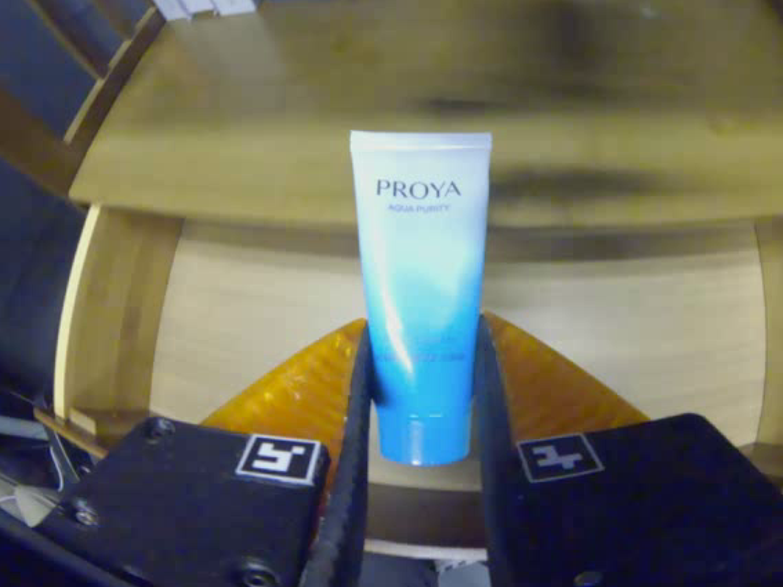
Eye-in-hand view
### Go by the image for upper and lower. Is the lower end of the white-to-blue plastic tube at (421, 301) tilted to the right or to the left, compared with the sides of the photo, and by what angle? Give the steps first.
Ends: lower (424, 466); upper (420, 131)
Result: To the right by 1°.

